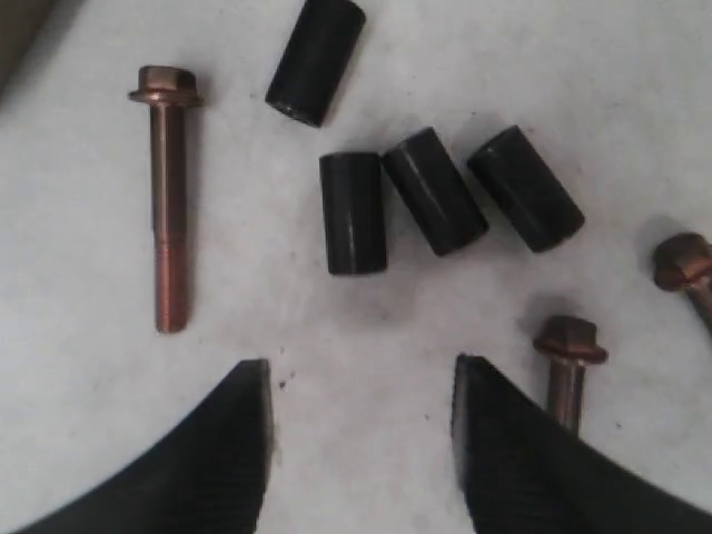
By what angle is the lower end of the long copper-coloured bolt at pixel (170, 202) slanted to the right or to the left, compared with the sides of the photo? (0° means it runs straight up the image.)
right by 1 degree
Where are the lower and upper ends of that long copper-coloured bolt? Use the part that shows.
(172, 332) and (166, 66)
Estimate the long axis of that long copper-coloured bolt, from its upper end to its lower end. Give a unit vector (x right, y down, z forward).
x=-0.02, y=0.98, z=0.18
